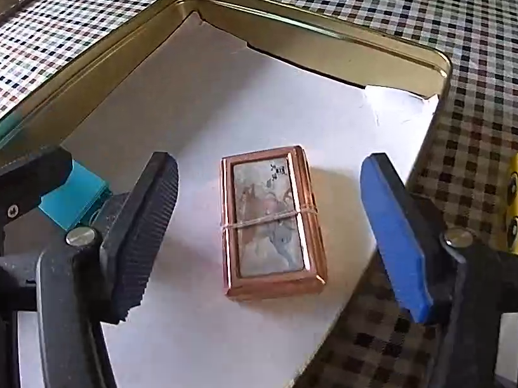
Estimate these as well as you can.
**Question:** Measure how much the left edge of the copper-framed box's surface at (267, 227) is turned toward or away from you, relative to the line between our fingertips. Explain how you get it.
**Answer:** Normal (right, down, forward): [-0.16, -0.50, -0.85]
Line between the fingertips: [1.00, 0.01, -0.02]
Result: 9 degrees away

